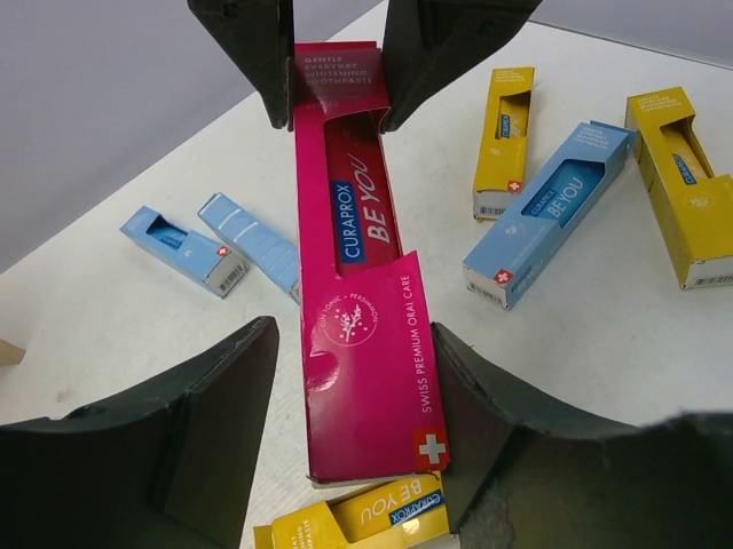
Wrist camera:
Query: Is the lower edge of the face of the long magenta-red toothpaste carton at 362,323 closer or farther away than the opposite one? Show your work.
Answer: Normal (right, down, forward): [-0.02, -0.47, -0.88]
Result: Closer.
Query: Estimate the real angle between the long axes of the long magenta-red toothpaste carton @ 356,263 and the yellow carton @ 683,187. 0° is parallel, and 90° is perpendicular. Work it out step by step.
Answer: Ends: upper 325,42; lower 386,478
Axis, lower to upper (right, down, forward): [-0.13, -0.86, 0.50]
Other ends: upper 651,88; lower 715,286
Other axis, lower to upper: [0.15, -0.82, 0.55]
Result: 17°.
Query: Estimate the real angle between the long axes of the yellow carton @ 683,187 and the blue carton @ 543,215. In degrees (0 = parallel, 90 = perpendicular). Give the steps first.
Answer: Ends: upper 651,88; lower 715,286
Axis, lower to upper (right, down, forward): [0.15, -0.82, 0.55]
Other ends: upper 616,122; lower 479,297
Other axis, lower to upper: [0.64, -0.71, 0.30]
Result: 33°.
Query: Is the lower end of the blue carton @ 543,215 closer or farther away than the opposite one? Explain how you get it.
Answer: Ends: lower 479,297; upper 616,122
Axis, upper to lower (right, down, forward): [-0.64, 0.71, -0.30]
Result: Closer.
